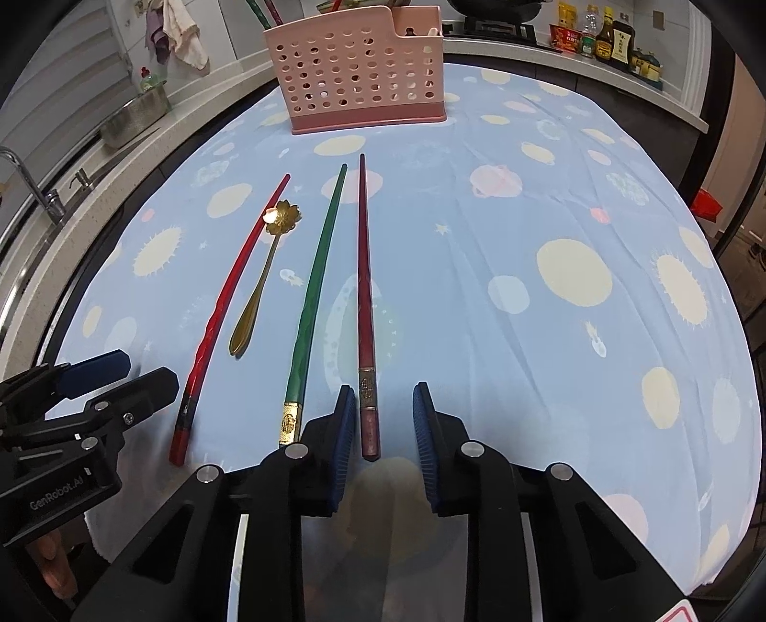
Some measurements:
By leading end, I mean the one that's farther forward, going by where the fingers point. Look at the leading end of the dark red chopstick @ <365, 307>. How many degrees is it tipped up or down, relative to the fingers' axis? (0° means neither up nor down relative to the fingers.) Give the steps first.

Ends: upper <362, 154>; lower <371, 462>
Axis, lower to upper (right, down, forward): (-0.06, -0.84, 0.54)
Fingers: (0.00, -0.22, 0.98)
Result: 44° up

